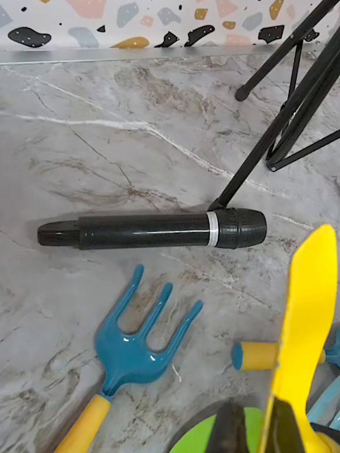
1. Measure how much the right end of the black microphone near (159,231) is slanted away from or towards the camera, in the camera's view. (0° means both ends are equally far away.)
7 degrees away
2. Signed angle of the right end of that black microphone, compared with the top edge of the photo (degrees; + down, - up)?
-2
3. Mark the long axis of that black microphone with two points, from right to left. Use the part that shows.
(266,227) and (37,235)
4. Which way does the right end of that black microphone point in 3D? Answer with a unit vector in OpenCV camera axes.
(0.99, -0.02, 0.14)
